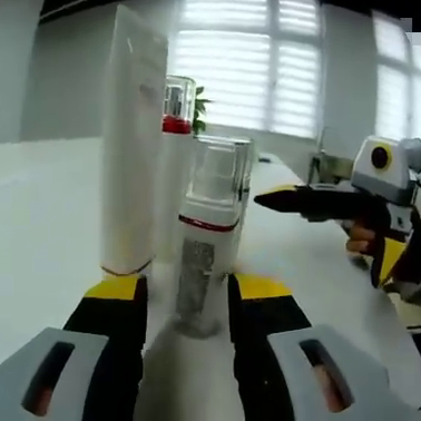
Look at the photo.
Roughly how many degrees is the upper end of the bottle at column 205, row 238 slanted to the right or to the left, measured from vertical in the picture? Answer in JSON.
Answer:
{"direction": "right", "degrees": 8}
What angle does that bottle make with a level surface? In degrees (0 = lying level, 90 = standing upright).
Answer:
89°
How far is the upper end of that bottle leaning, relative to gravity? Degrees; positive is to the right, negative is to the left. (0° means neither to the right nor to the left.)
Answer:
-1
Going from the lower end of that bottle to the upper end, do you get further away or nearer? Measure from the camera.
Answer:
Nearer
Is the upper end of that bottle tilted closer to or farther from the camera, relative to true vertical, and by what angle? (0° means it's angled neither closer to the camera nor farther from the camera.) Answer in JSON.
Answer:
{"direction": "none", "degrees": 0}
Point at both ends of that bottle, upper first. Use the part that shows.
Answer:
column 217, row 138 and column 189, row 336
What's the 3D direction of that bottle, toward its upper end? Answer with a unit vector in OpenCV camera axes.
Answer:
x=0.12, y=-0.94, z=-0.33
